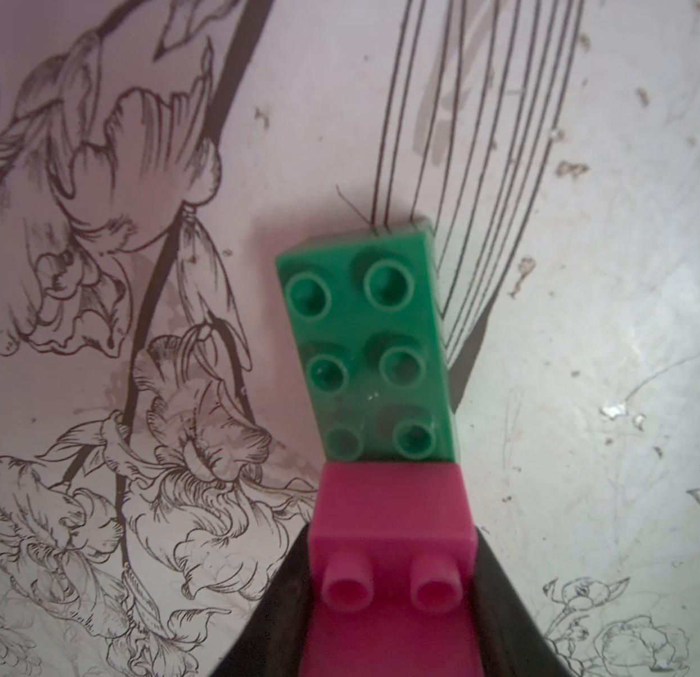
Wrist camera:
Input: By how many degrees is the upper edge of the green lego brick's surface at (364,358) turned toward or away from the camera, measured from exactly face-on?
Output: 24° toward
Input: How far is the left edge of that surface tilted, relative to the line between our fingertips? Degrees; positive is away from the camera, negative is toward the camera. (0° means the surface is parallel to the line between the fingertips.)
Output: 2
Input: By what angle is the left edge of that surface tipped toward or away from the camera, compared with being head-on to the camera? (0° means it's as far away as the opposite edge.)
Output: 7° away
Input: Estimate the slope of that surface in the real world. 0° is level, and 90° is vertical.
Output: 7°
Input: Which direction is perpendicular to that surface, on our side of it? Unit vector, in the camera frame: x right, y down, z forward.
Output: (-0.14, 0.36, -0.92)
